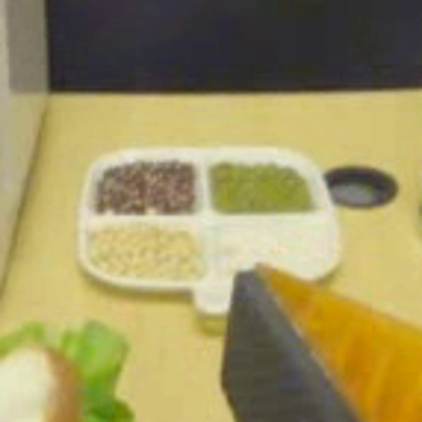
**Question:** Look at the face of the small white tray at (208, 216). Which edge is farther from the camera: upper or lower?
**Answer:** The upper edge

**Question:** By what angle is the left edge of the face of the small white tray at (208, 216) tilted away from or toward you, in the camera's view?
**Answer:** 6° toward me

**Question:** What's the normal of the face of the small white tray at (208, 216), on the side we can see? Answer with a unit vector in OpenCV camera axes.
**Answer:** [0.06, -0.82, -0.57]

